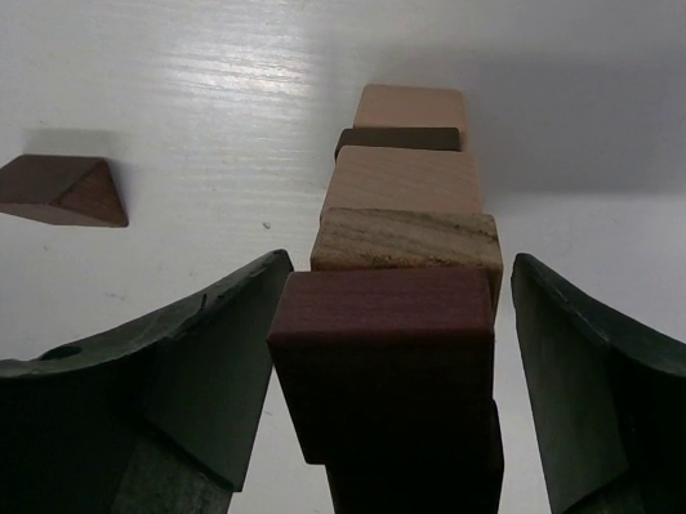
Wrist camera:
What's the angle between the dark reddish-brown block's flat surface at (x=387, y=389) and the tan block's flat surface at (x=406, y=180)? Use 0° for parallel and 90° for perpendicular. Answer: 89 deg
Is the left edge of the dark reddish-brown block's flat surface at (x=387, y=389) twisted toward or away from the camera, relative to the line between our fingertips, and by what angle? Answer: 0 deg
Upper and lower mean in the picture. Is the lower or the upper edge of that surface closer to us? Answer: upper
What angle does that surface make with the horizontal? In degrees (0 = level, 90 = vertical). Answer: 2 deg
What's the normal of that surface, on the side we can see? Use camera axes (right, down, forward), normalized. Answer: (-0.13, 0.61, -0.79)
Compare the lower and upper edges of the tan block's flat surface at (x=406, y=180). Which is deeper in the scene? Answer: upper
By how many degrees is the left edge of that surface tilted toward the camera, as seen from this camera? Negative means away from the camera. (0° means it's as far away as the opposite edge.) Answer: -1
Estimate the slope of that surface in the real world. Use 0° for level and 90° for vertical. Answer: 87 deg
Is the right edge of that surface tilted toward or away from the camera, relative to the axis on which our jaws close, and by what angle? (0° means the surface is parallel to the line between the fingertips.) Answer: 0 deg
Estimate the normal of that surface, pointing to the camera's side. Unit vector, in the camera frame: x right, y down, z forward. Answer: (-0.08, -0.81, -0.59)
